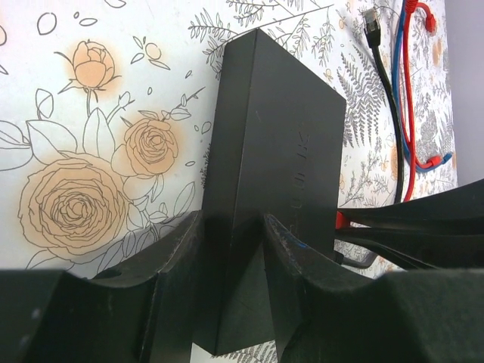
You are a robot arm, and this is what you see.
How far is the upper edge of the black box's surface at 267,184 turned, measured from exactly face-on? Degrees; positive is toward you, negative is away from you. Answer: 1
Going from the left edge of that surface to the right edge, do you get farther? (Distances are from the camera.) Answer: Yes
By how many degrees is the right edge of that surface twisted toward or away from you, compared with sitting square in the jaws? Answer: 43 deg away from me
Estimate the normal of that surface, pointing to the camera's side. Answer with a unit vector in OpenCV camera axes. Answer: (0.69, 0.01, -0.72)
